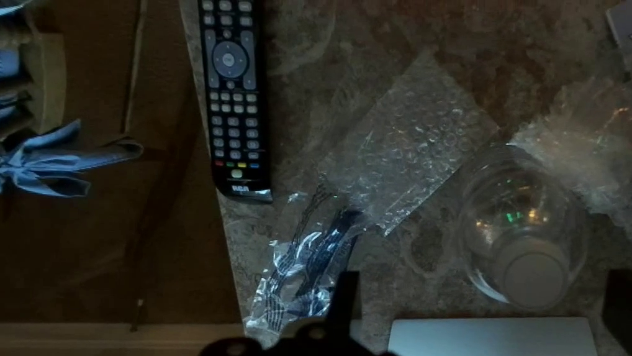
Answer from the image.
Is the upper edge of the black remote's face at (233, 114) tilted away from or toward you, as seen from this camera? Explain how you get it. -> Normal (right, down, forward): x=-0.27, y=0.25, z=-0.93
Result: Toward
